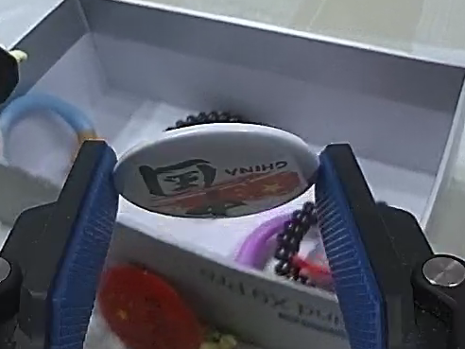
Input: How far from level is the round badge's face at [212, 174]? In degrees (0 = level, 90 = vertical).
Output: 80 deg.
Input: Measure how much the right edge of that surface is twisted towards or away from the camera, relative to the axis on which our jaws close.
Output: Away by 1 deg.
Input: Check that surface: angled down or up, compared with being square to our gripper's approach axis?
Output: Down.
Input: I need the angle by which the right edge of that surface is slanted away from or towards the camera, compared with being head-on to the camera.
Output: Away by 1 deg.
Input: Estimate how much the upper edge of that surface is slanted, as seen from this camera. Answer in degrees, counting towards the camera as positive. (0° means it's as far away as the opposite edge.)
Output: 42
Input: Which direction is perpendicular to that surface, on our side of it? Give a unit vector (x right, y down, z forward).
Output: x=0.04, y=0.66, z=-0.75
